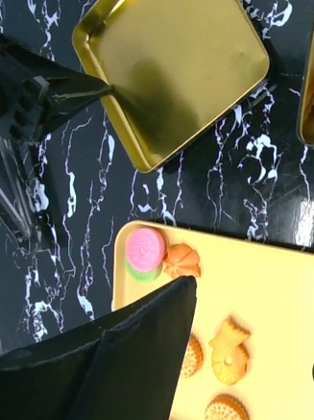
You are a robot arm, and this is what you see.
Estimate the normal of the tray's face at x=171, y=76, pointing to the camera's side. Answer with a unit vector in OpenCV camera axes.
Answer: [-0.67, 0.06, -0.74]
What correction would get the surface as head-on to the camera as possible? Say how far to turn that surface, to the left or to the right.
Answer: Turn it 41° right.
